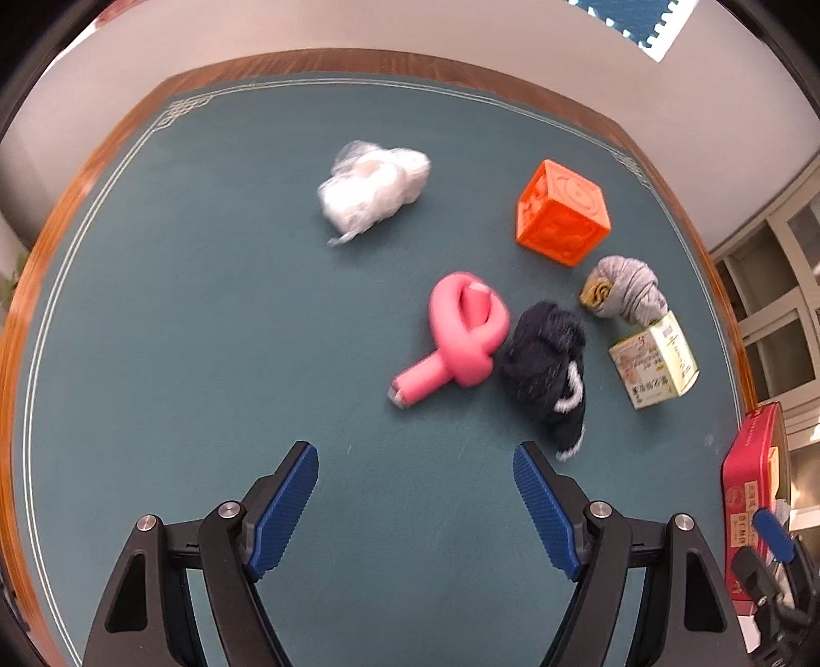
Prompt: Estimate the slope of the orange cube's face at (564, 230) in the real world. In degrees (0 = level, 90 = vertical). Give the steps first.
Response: Normal (right, down, forward): (-0.21, 0.87, -0.45)
Up: (0.19, -0.39, -0.90)
Result: 89°.

